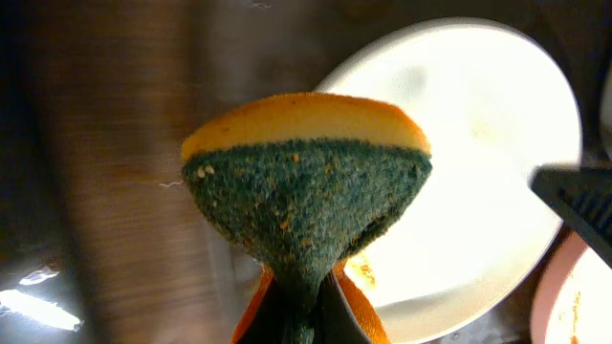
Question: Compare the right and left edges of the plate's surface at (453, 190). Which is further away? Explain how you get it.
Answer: Normal (right, down, forward): [0.25, 0.36, -0.90]
Result: right

